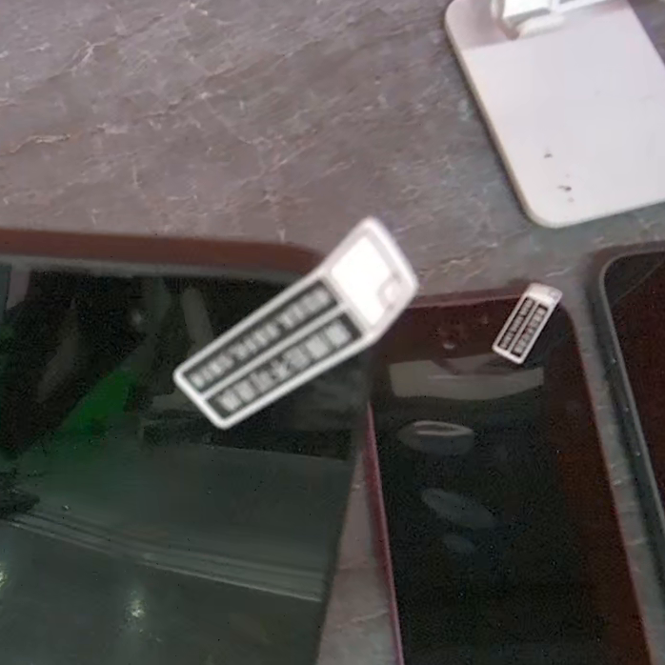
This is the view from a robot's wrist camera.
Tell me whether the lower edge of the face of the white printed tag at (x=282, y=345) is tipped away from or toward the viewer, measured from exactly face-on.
away from the viewer
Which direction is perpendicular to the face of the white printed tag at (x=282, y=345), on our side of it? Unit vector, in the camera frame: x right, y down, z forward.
x=-0.01, y=0.52, z=-0.85
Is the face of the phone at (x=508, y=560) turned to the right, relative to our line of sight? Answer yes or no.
yes
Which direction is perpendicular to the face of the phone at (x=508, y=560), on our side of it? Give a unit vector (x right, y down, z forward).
x=0.10, y=-0.41, z=-0.91
